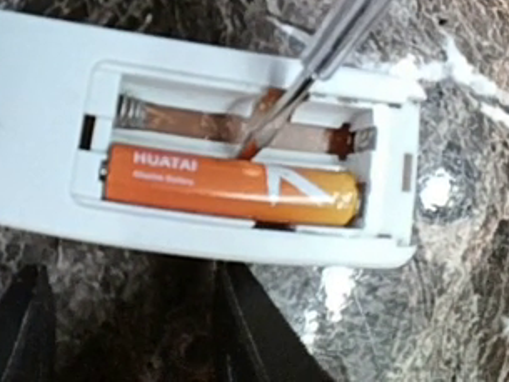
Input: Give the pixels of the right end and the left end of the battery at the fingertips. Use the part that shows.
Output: <359, 202> and <106, 170>
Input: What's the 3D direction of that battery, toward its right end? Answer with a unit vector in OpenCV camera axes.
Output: (0.95, 0.13, 0.27)
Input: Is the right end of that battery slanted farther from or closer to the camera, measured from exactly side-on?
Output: Farther
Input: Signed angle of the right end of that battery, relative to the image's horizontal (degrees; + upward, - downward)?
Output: -7
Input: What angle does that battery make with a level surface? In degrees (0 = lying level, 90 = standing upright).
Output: 1 deg
